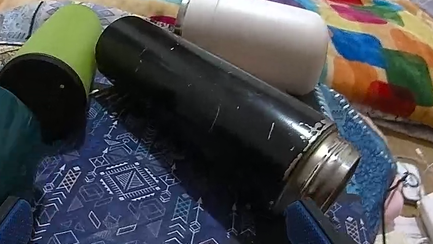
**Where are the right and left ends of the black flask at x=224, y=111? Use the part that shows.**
x=341, y=193 and x=101, y=33

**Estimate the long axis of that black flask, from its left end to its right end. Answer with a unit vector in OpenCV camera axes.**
x=0.70, y=0.49, z=-0.52

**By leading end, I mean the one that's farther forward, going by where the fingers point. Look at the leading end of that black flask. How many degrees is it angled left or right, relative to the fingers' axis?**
38° left

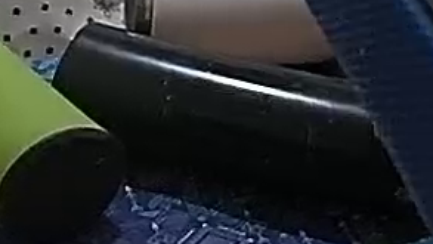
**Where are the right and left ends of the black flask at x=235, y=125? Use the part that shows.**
x=413, y=176 and x=59, y=62

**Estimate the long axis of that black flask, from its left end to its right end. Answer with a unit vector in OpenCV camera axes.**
x=0.91, y=0.34, z=-0.23

